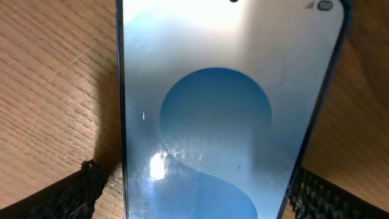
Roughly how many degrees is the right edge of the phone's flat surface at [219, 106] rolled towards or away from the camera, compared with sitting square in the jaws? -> 1° towards
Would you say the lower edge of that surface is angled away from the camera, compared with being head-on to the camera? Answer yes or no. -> yes
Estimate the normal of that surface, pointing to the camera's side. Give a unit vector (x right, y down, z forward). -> (-0.02, 0.34, -0.94)
